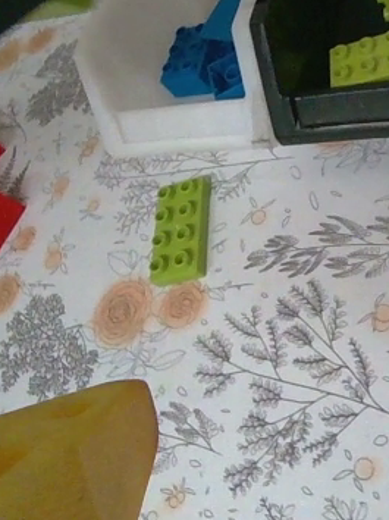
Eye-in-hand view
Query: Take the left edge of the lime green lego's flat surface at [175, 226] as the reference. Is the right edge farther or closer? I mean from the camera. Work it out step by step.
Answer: Normal (right, down, forward): (-0.53, -0.38, -0.76)
Result: Closer
